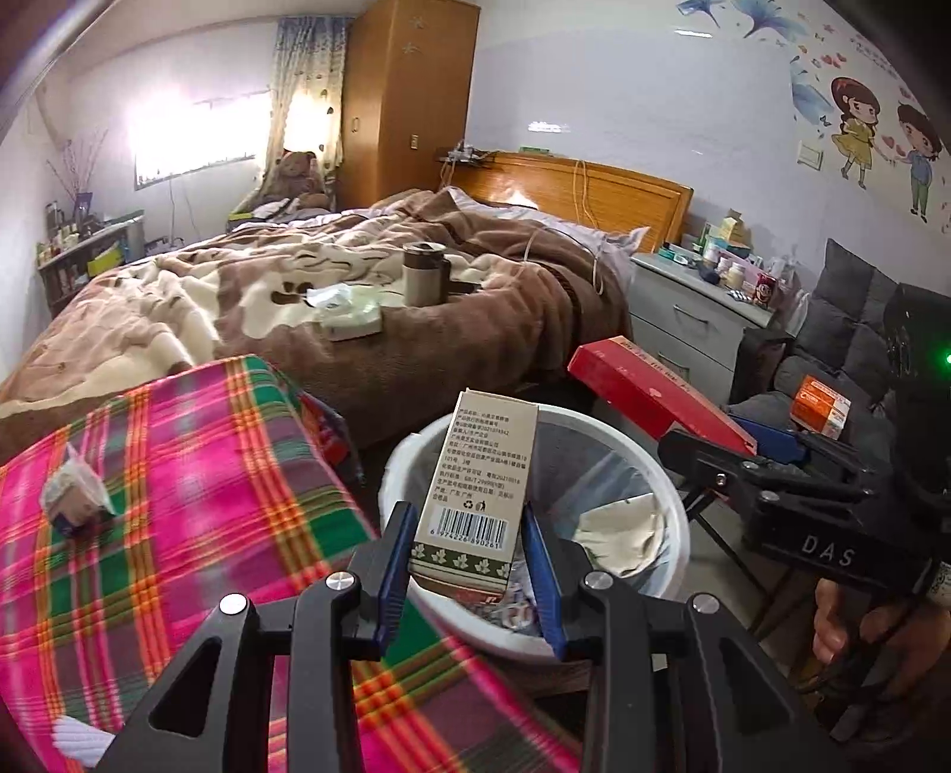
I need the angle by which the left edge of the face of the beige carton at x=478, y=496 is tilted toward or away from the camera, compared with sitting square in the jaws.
0°

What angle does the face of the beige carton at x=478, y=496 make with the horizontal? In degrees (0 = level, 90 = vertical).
19°

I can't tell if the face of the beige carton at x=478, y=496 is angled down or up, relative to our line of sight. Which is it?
Up

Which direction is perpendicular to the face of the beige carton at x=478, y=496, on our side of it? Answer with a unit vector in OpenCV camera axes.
(0.02, -0.63, -0.78)

